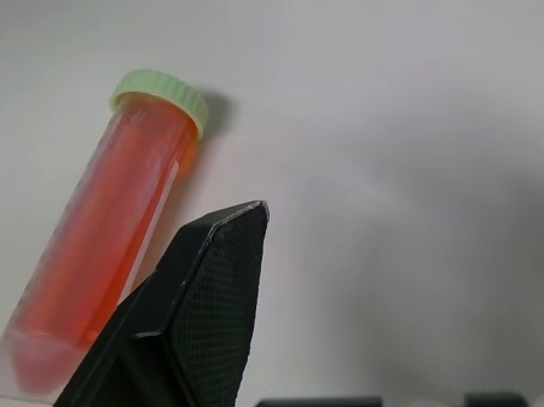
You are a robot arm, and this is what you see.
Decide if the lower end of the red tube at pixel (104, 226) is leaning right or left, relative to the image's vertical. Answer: left
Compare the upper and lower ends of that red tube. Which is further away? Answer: upper
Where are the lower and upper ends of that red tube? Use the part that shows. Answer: (24, 399) and (173, 77)
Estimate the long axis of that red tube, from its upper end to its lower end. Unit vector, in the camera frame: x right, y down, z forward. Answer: (-0.25, 0.88, -0.41)
